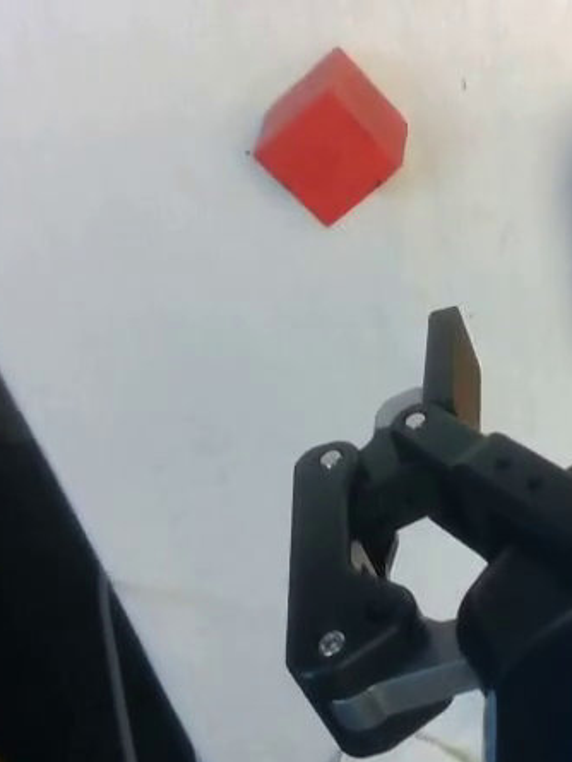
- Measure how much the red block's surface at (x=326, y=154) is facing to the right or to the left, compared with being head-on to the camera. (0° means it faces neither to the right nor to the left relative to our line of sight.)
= 9° to the left.
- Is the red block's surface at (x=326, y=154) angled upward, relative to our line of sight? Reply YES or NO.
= NO
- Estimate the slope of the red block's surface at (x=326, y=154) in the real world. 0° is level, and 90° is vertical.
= 1°.
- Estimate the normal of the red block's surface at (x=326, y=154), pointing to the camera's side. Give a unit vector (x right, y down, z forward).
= [-0.15, 0.62, -0.77]
